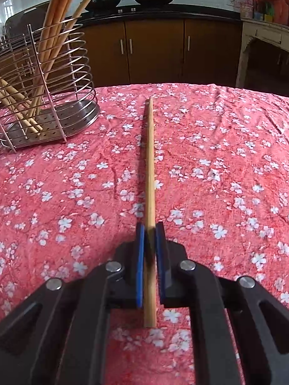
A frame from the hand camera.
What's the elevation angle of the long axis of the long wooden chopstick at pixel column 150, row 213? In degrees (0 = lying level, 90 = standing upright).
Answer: 0°
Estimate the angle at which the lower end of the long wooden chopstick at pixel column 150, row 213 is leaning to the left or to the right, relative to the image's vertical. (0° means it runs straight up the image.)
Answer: 0°
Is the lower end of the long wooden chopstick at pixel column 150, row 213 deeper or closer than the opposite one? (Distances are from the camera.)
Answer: Closer
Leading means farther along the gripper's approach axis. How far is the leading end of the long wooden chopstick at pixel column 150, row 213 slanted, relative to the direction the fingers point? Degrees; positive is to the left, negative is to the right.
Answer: 0
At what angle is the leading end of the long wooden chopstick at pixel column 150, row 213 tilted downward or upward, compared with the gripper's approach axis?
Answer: Upward by 35°
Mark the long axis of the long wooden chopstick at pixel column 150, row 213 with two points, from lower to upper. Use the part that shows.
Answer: column 149, row 327 and column 150, row 97
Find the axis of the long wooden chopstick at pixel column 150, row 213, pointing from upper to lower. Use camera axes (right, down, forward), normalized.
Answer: [-0.02, 0.80, -0.60]
